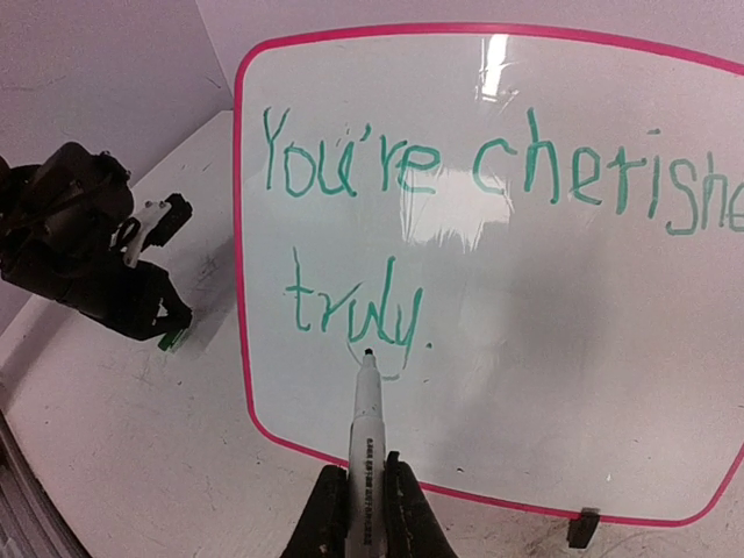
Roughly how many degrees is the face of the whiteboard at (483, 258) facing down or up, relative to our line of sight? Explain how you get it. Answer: Normal (right, down, forward): x=-0.37, y=0.28, z=-0.88
Result: down by 14 degrees
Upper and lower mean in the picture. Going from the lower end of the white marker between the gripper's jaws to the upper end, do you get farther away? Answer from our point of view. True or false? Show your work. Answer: Ends: upper (369, 349); lower (363, 557)
Axis, lower to upper (right, down, forward): x=0.01, y=-0.39, z=0.92
Result: true
